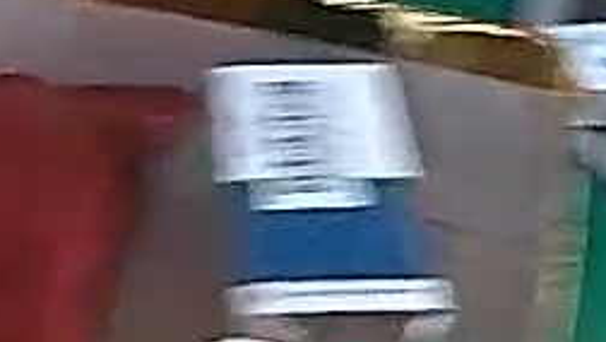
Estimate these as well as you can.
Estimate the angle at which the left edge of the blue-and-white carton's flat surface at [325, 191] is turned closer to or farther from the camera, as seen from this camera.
5° closer to the camera
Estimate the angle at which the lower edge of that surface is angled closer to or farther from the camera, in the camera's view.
50° closer to the camera
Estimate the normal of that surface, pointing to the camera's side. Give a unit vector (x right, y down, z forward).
[0.04, -0.77, -0.63]
